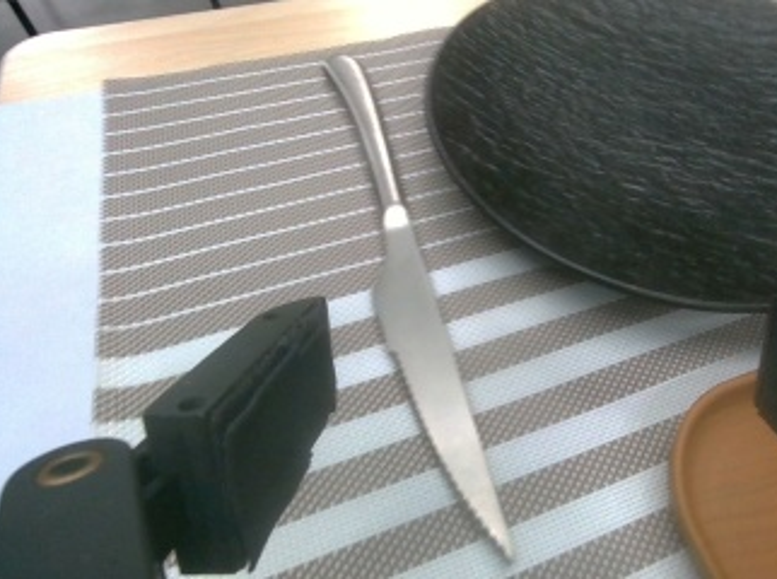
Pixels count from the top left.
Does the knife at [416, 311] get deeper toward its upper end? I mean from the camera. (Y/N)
Y
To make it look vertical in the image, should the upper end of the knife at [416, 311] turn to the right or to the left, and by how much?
turn it 15° right
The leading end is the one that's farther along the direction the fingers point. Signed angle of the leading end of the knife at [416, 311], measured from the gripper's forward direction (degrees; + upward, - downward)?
40
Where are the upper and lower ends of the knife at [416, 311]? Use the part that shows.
[348, 54] and [486, 568]
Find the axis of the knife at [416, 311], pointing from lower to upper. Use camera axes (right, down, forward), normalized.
x=-0.19, y=-0.81, z=0.56
